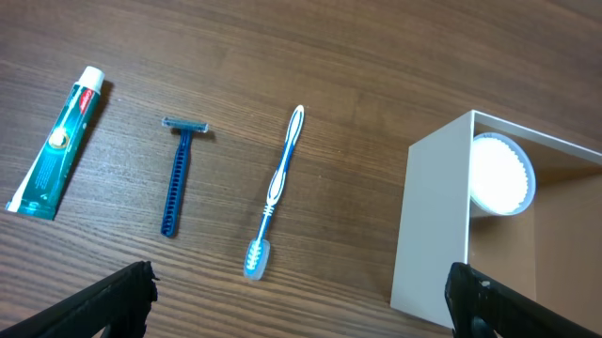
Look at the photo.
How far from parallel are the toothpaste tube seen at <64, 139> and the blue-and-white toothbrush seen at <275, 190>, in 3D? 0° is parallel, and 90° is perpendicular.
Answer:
12 degrees
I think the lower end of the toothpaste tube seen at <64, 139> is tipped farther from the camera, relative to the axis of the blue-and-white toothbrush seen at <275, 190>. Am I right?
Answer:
Yes
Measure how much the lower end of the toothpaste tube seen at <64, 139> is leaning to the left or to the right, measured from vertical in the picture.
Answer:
To the left by 26 degrees
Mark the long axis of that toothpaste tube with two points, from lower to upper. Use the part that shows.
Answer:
<27, 215> and <97, 69>
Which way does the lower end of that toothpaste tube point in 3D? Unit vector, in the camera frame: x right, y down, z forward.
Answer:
(-0.28, 0.94, -0.21)
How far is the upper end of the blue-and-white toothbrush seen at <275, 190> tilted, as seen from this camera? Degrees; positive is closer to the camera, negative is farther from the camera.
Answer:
-21
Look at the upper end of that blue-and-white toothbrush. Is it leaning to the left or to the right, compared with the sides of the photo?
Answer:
To the right
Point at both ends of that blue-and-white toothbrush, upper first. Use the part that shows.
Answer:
<301, 105> and <249, 278>
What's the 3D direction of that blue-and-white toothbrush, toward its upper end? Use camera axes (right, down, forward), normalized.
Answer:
(0.24, -0.88, 0.41)
